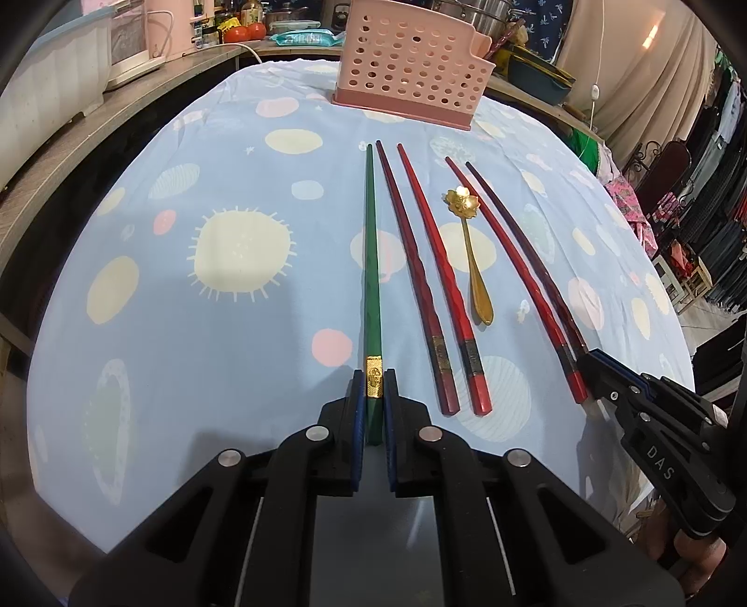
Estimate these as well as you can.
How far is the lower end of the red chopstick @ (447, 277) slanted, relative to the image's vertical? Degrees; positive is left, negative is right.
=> -18
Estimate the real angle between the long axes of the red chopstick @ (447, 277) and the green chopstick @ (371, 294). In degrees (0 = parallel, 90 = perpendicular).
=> 6°
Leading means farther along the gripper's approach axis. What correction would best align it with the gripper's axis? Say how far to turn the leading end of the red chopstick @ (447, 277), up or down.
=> Turn it 44° down
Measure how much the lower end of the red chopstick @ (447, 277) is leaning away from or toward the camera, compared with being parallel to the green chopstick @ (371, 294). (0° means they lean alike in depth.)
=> 4° away from the camera
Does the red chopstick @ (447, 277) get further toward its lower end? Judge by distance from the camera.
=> No
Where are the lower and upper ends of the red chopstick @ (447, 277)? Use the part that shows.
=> (484, 415) and (398, 144)
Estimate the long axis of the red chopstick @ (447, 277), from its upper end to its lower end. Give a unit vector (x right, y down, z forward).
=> (0.12, 0.86, -0.50)
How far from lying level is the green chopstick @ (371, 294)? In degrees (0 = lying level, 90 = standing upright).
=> 1°
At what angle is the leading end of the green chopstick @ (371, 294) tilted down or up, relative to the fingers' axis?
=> 43° up
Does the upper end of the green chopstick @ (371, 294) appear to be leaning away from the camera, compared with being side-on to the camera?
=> Yes
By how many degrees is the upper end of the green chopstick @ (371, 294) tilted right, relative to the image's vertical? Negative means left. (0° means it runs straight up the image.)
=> -1
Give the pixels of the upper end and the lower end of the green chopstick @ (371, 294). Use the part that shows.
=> (369, 144) and (375, 444)
